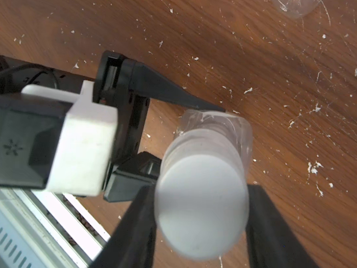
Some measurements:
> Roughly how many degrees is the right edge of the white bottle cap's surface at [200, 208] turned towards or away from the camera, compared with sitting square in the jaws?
1 degree towards
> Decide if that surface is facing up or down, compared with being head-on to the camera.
down
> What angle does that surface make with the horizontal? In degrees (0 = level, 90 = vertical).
9 degrees
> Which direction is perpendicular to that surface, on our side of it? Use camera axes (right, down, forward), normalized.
x=-0.09, y=0.18, z=-0.98
